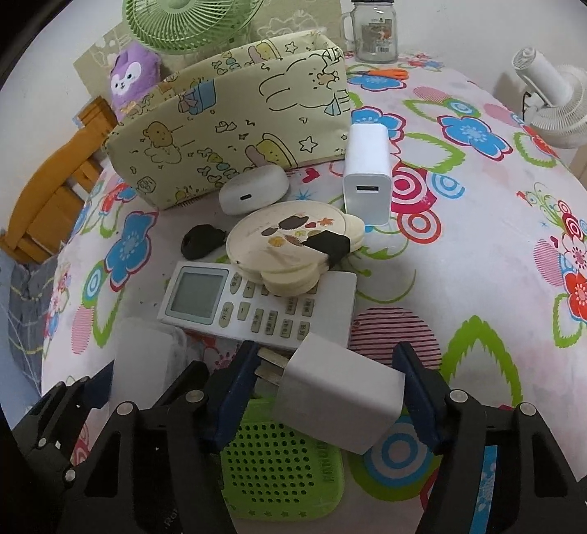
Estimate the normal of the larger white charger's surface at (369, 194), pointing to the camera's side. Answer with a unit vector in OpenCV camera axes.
[-0.16, 0.87, -0.46]
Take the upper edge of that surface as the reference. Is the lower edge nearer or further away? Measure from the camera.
further away
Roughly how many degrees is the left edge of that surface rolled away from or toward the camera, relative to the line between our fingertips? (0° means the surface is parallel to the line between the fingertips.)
6° away from the camera
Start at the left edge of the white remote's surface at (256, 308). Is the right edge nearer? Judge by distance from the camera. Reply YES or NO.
YES
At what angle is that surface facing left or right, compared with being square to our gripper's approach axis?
11° left
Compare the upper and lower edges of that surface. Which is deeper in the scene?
the upper edge
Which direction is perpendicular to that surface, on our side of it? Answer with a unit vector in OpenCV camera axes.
[-0.26, -0.49, -0.83]
